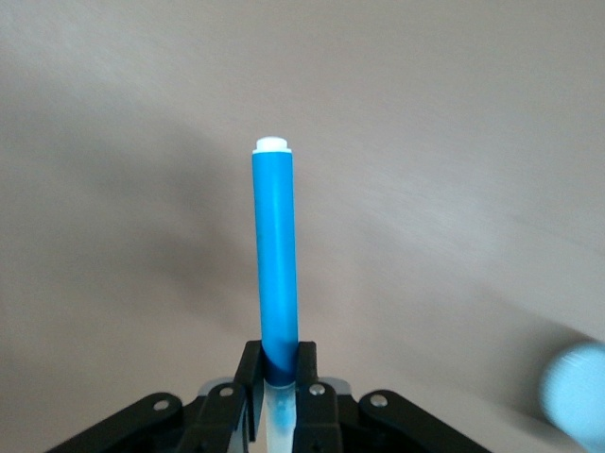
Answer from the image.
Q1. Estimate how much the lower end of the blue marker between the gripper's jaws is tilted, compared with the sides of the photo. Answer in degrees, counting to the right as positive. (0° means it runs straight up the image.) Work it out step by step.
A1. Ends: lower (282,452); upper (272,137)
Result: 2

